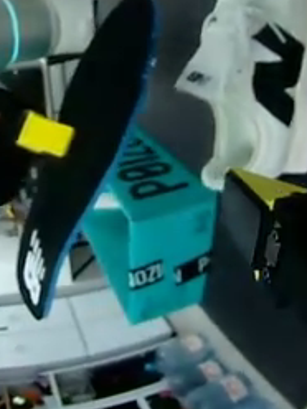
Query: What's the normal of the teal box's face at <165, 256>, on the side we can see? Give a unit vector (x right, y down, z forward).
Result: [0.42, 0.49, -0.76]
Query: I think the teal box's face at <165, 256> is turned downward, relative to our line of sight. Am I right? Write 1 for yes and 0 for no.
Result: 1
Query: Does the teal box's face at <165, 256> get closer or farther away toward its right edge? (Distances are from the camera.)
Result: Farther away
